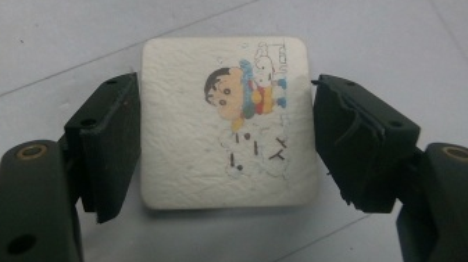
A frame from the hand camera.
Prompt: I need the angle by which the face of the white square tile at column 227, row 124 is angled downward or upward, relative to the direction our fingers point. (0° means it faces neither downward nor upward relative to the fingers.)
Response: 27° upward

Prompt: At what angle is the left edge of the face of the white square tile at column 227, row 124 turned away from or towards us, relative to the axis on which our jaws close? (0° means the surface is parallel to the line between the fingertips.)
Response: 1° towards us

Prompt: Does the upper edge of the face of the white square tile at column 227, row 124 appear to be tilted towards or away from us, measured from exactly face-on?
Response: Away from us

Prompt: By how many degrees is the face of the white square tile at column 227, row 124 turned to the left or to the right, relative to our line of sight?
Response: 5° to the right

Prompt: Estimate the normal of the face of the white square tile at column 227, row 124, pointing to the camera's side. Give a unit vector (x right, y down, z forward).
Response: x=0.11, y=-0.14, z=-0.98

